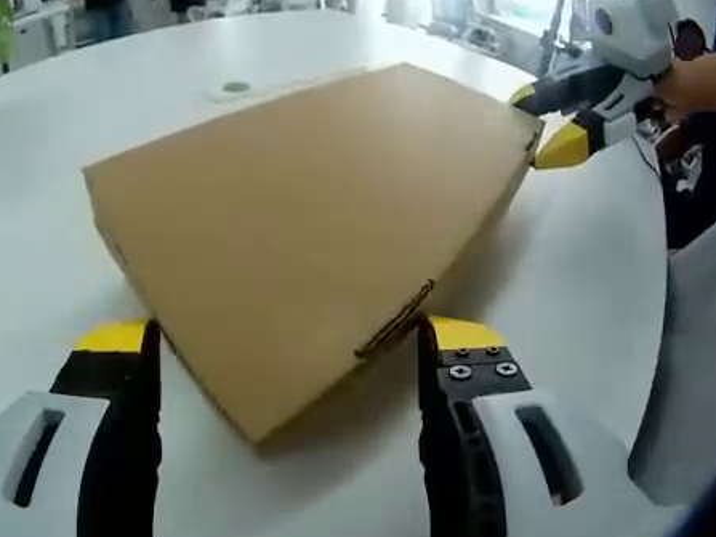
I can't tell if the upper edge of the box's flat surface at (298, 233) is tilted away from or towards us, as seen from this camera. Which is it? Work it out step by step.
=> Normal (right, down, forward): x=0.18, y=-0.60, z=-0.78
Result: away from us
